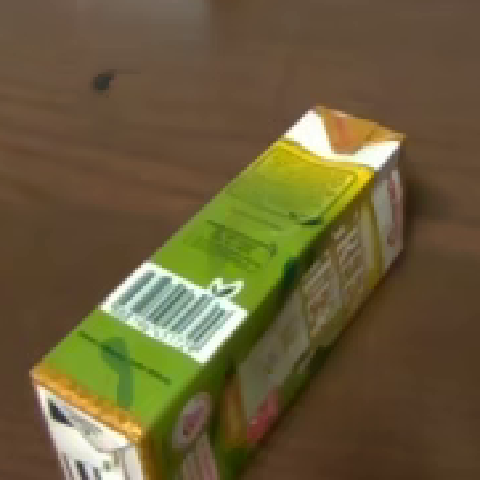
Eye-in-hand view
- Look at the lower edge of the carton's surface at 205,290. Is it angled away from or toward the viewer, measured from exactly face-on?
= toward
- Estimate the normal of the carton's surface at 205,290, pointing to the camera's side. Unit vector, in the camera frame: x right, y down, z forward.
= x=-0.06, y=-0.70, z=-0.72
